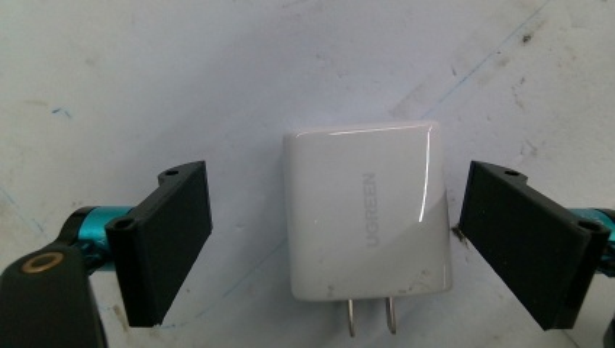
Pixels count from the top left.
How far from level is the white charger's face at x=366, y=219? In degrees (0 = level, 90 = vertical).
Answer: 2°.
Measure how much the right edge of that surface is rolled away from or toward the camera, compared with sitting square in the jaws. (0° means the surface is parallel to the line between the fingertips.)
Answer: 1° toward.
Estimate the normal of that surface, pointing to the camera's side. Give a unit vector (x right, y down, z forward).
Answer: (-0.02, -0.01, -1.00)
